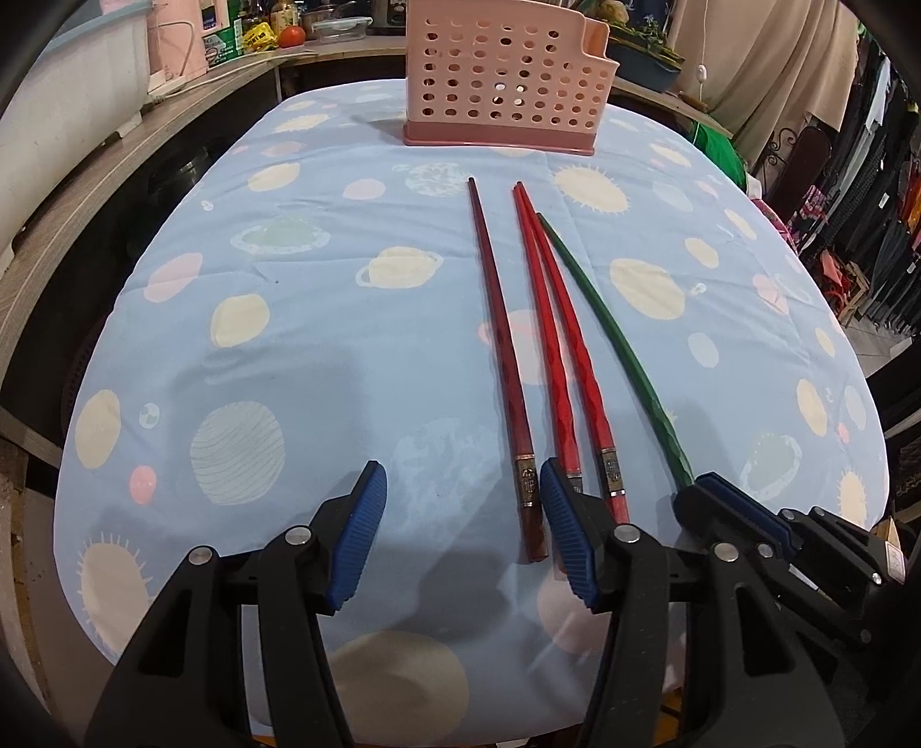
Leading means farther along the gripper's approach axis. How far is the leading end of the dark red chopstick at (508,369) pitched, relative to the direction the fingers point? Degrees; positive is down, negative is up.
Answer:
-45
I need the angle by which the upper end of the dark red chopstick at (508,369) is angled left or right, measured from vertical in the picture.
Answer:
10° left
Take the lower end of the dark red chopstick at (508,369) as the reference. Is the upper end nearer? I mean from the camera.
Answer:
no
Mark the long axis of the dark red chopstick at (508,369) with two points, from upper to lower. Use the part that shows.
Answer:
(469,178) and (537,562)
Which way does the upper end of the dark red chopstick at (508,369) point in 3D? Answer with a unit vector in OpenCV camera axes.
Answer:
(-0.09, -0.86, 0.49)
